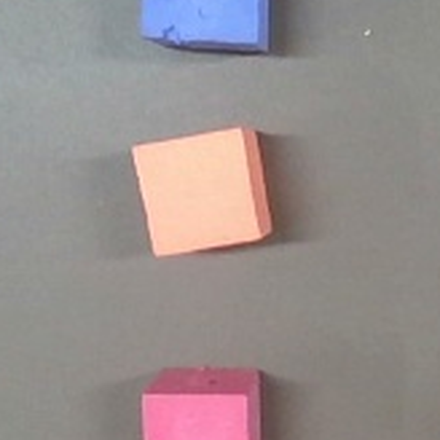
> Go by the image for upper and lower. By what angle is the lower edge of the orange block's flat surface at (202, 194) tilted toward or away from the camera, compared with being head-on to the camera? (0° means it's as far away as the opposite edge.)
away by 3°
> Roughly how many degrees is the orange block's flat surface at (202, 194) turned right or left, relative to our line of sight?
left by 8°
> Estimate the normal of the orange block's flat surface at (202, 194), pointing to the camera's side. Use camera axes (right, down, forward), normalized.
x=-0.12, y=0.08, z=-0.99
